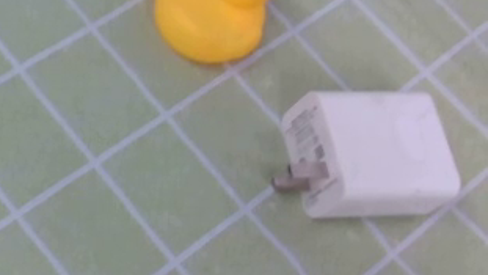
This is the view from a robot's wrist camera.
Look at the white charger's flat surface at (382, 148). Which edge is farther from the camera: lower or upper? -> Upper.
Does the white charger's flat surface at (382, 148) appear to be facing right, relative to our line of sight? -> Yes.
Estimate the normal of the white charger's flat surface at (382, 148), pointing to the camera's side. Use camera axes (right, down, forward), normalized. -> x=0.47, y=-0.42, z=-0.78
